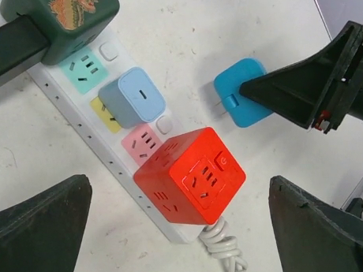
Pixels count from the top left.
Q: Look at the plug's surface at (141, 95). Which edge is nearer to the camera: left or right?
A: The left edge.
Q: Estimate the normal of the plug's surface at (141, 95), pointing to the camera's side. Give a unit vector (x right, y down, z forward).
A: (0.55, -0.10, -0.83)
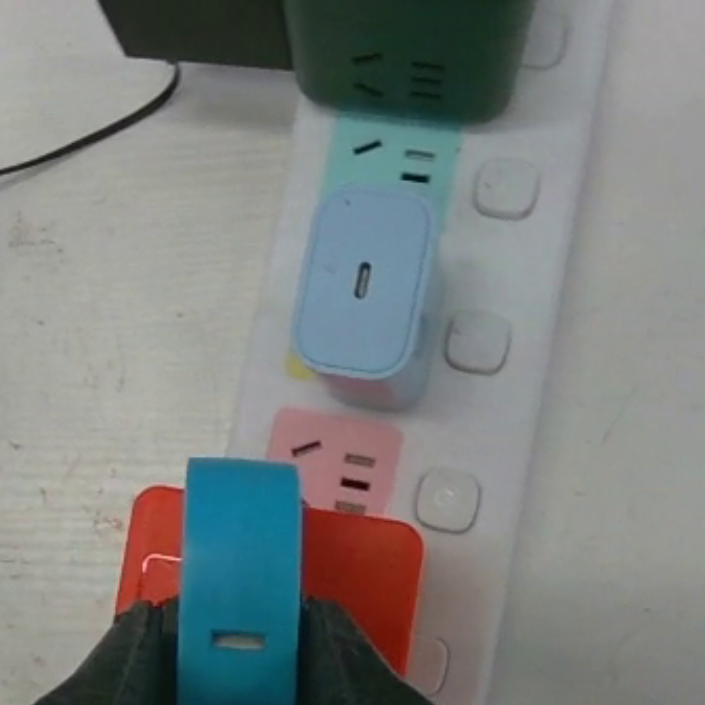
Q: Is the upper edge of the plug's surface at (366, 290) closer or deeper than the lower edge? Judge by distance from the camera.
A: Deeper.
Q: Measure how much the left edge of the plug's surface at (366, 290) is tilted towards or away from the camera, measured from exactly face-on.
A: 3° away from the camera.
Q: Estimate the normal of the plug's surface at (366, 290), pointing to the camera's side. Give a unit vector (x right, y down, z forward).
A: (-0.07, -0.22, -0.97)
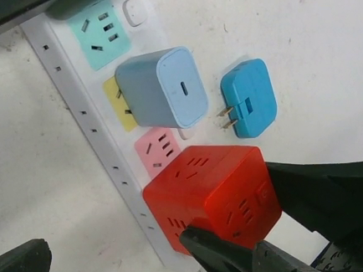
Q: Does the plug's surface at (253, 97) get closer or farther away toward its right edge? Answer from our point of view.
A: Farther away.
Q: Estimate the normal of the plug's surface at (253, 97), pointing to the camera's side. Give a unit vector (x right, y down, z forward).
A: (0.66, -0.01, -0.75)
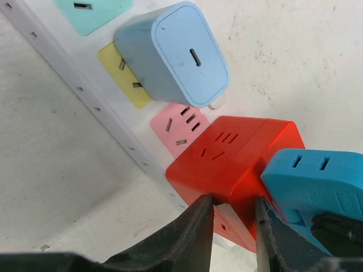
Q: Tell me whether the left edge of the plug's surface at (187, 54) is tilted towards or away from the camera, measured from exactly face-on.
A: Towards the camera.
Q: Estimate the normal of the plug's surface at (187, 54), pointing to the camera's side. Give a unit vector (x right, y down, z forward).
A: (0.48, 0.15, -0.87)
